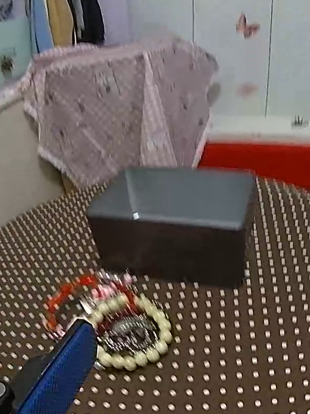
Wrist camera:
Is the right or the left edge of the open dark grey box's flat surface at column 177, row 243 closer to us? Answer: right
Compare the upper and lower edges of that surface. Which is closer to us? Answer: upper
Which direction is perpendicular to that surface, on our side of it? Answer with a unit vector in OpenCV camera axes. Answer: [-0.34, 0.53, -0.78]
